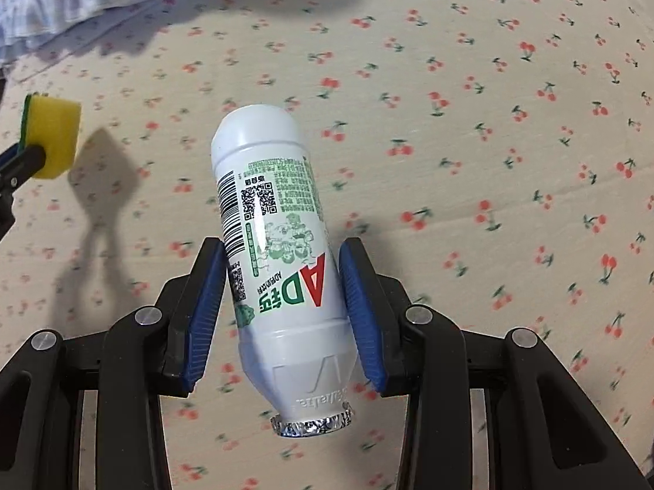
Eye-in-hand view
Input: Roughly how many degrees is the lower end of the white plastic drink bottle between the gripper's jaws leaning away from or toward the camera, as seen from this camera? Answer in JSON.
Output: {"direction": "toward", "degrees": 14}
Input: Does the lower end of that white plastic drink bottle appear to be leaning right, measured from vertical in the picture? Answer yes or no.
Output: Yes
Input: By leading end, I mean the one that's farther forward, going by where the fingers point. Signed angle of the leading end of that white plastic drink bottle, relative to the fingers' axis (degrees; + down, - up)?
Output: -45
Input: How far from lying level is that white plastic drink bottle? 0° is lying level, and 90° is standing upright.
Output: 1 degree
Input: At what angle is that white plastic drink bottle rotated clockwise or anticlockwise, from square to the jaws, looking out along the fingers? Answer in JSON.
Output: {"direction": "anticlockwise", "degrees": 16}
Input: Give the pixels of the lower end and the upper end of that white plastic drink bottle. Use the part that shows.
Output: [320, 435] and [252, 104]
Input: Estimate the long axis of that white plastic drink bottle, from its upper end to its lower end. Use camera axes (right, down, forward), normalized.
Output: (0.24, 0.94, -0.24)
